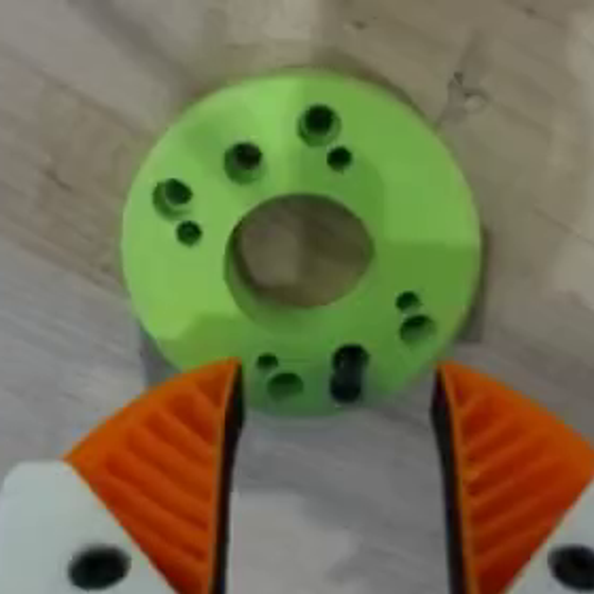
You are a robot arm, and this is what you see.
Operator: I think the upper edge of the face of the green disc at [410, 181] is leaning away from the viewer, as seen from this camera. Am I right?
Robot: No
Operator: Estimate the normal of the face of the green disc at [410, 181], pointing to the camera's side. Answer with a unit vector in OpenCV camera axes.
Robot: [-0.02, 0.38, -0.93]
